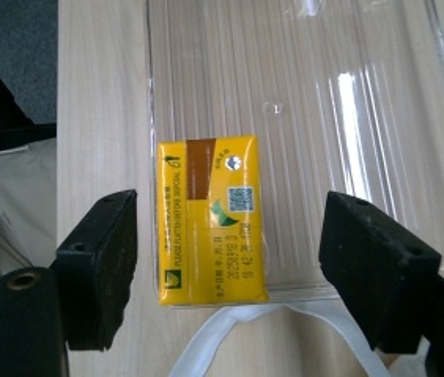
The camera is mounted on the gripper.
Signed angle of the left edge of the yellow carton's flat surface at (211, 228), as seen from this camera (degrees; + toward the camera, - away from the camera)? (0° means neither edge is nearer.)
-3
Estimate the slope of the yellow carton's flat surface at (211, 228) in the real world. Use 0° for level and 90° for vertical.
2 degrees
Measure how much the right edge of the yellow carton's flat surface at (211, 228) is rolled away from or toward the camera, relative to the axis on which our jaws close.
Toward the camera by 6 degrees
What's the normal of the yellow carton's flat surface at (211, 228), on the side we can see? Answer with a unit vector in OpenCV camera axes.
(-0.03, -0.20, -0.98)
